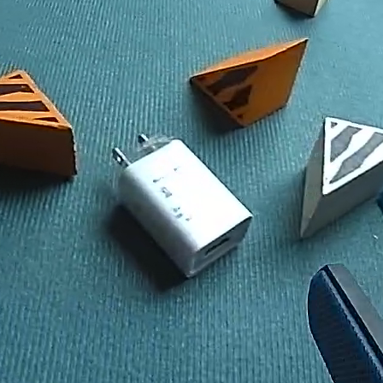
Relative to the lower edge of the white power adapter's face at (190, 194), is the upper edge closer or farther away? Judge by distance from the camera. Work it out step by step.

Normal (right, down, forward): x=0.13, y=-0.57, z=-0.81
Result: farther away

